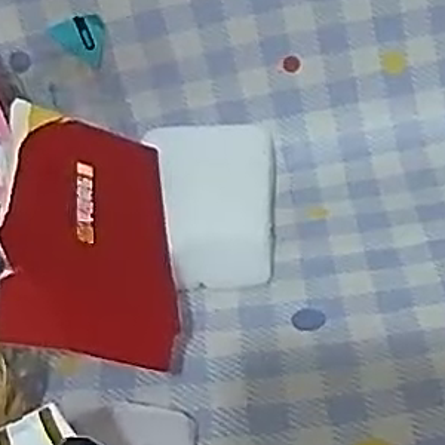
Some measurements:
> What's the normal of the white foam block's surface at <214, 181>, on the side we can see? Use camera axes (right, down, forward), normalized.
(-0.10, -0.78, -0.62)
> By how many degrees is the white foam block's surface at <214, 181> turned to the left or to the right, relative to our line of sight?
Left by 10°
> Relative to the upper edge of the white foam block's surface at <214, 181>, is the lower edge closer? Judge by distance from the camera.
Yes
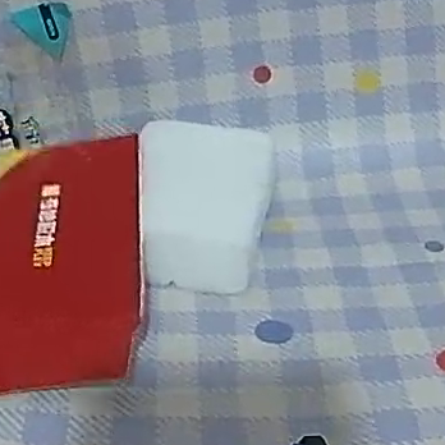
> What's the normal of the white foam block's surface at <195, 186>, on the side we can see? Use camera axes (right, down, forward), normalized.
(0.04, -0.83, -0.56)
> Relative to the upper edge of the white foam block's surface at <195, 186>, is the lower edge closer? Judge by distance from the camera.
Yes
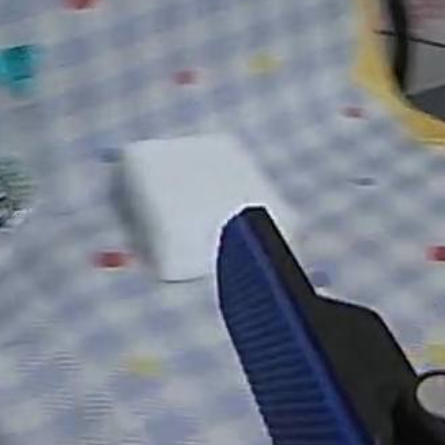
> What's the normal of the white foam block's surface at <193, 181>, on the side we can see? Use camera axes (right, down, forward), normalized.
(0.07, -0.83, -0.56)
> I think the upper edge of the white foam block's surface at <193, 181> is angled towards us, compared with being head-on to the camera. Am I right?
No
